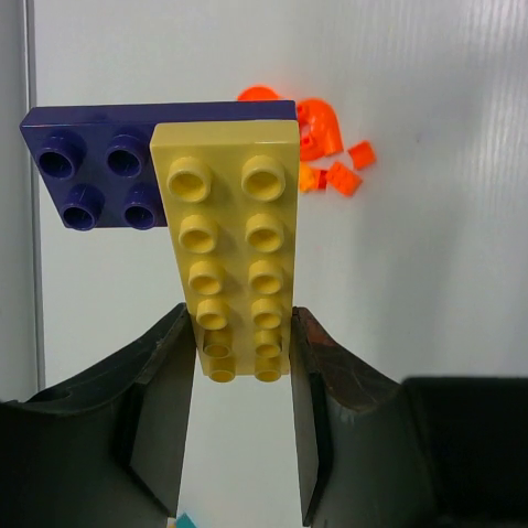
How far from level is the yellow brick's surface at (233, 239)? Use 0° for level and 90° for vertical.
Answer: 45°
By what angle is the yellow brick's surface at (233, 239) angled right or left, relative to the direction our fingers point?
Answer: 1° right
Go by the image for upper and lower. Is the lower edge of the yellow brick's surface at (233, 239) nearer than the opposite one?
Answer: no
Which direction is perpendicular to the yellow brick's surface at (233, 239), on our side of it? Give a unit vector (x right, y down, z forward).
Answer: (0.02, 0.68, -0.73)
